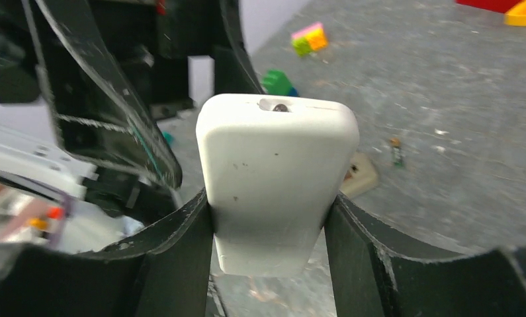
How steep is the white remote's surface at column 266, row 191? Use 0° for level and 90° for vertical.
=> 83 deg
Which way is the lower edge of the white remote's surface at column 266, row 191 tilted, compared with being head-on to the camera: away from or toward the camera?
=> away from the camera
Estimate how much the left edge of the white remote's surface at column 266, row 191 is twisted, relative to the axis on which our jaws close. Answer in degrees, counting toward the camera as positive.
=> -1
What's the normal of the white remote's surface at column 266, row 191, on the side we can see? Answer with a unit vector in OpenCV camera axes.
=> [-0.05, 0.71, -0.71]
